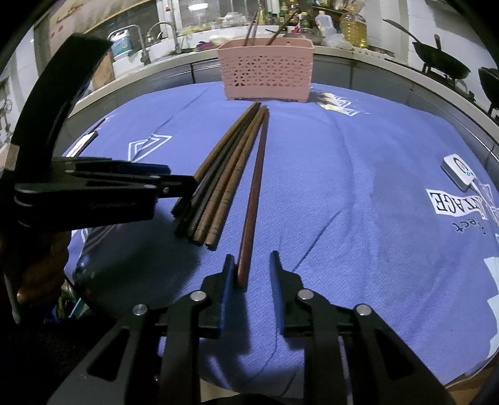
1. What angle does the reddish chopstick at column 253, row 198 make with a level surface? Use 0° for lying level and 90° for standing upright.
0 deg
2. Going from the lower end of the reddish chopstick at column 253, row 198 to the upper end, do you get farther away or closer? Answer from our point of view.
Farther away
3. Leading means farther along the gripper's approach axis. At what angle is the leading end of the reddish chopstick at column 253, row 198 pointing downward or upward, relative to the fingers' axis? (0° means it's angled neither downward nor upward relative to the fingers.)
Upward by 39 deg
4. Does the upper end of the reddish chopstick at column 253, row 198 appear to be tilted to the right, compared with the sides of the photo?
Yes
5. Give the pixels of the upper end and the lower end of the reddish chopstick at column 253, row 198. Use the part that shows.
column 267, row 107 and column 240, row 289
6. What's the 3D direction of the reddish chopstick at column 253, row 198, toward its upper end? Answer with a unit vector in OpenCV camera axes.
[0.13, -0.77, 0.62]
